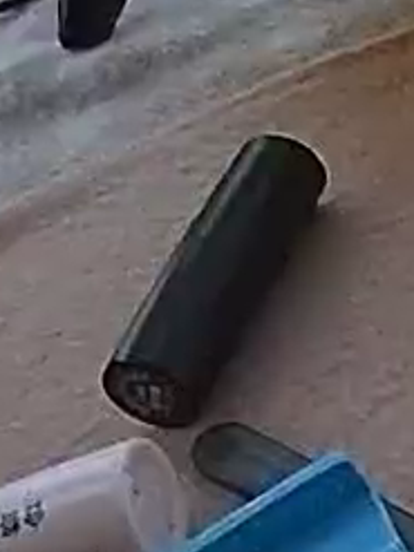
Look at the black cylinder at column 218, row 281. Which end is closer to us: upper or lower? lower
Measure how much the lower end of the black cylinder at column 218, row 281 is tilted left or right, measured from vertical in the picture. 28° left
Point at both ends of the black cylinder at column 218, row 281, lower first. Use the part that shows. column 145, row 426 and column 297, row 139
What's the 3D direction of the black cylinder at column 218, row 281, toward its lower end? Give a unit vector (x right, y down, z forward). (-0.37, 0.74, -0.56)
